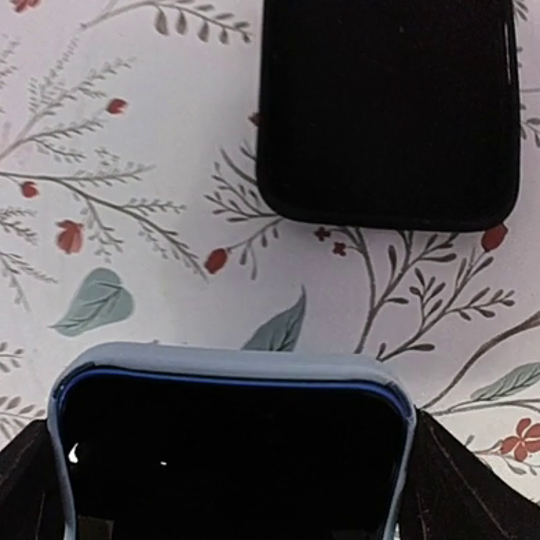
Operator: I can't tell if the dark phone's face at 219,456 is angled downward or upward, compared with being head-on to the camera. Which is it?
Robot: Down
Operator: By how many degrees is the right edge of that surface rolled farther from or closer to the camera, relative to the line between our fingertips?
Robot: 3 degrees closer
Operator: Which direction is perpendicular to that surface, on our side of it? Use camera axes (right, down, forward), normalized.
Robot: x=0.03, y=0.16, z=-0.99
